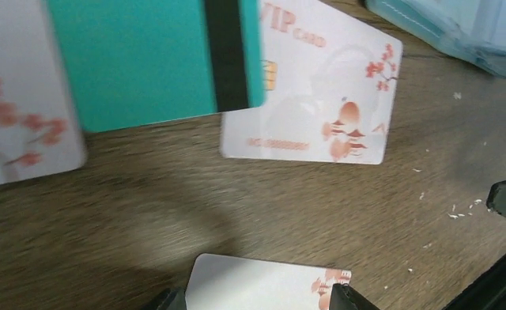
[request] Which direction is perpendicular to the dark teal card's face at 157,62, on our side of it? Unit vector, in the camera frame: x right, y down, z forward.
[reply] (0.56, 0.13, -0.82)
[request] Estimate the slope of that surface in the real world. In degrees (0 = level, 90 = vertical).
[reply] 0°
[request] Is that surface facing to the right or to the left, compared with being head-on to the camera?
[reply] Right
